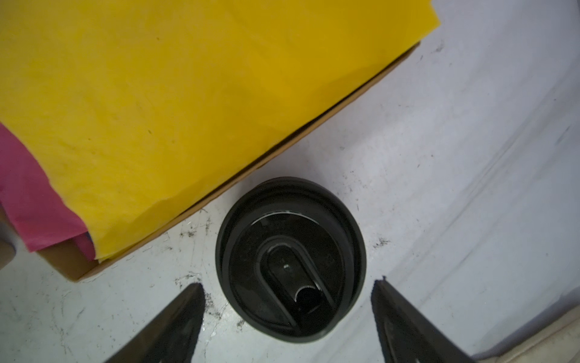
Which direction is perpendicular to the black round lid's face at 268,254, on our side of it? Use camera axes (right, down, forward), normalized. x=-0.03, y=0.18, z=-0.98
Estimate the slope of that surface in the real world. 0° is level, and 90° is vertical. 5 degrees
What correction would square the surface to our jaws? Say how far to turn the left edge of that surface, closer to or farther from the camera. turn it 4 degrees closer to the camera
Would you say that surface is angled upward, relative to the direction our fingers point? yes
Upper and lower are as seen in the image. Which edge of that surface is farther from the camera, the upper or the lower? lower
